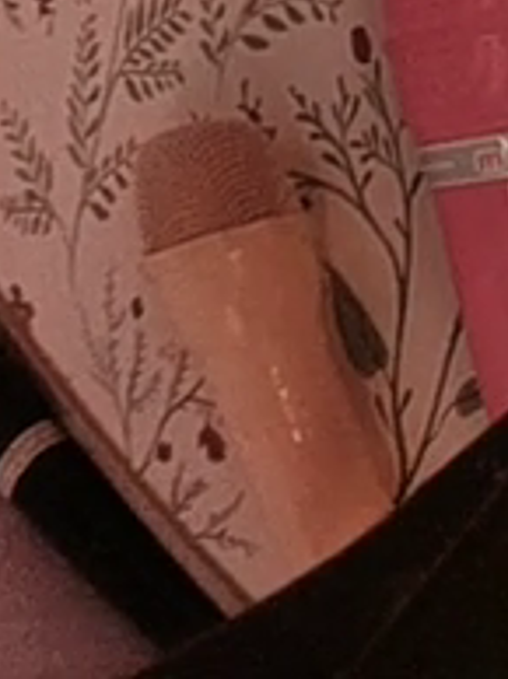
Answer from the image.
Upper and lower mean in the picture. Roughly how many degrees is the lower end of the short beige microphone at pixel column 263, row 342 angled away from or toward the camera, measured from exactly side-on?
7 deg away from the camera
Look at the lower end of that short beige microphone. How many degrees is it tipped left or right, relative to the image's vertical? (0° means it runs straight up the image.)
21 deg right
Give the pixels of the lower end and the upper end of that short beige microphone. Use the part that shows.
column 355, row 553 and column 189, row 124
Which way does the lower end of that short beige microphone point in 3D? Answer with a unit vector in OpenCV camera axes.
[0.34, 0.93, 0.12]
